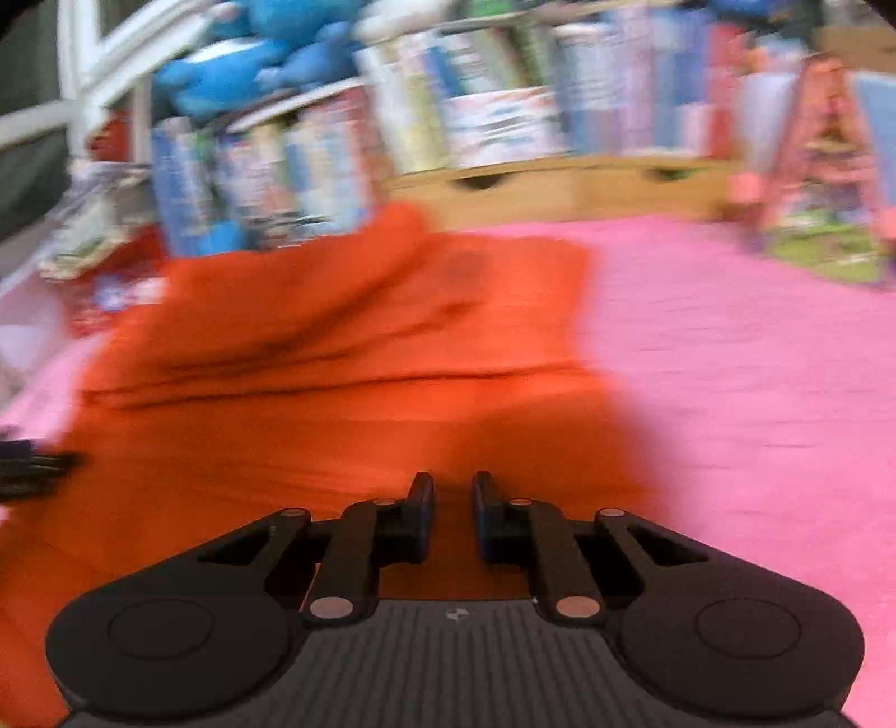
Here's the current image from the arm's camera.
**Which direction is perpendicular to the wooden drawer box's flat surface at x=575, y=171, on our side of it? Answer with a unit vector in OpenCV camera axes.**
(-0.14, 0.46, -0.88)

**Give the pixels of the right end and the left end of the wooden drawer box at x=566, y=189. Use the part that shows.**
x=742, y=192 and x=389, y=209

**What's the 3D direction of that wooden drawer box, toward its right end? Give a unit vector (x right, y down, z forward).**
(0.98, -0.07, -0.19)

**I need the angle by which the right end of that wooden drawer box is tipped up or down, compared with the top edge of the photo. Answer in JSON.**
{"direction": "up", "degrees": 3}

